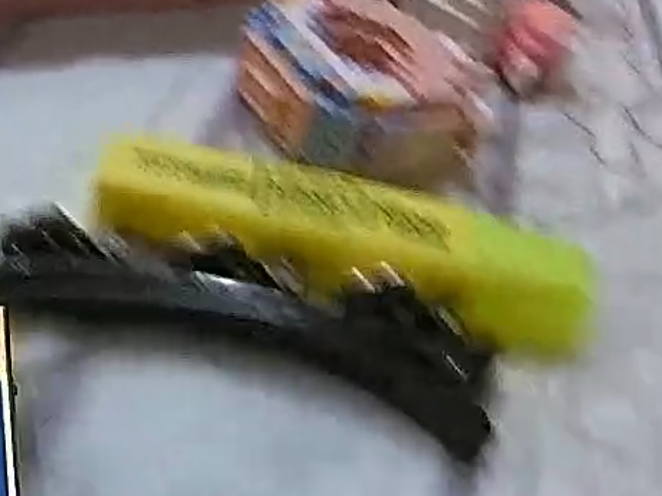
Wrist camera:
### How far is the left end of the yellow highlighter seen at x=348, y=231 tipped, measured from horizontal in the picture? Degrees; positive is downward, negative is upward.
-15

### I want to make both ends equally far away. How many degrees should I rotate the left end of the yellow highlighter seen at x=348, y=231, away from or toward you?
turn it 10° away from me

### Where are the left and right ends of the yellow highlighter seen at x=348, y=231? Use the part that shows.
x=96, y=168 and x=593, y=306

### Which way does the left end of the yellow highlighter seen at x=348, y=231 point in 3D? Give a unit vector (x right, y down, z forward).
x=-0.96, y=-0.24, z=-0.15

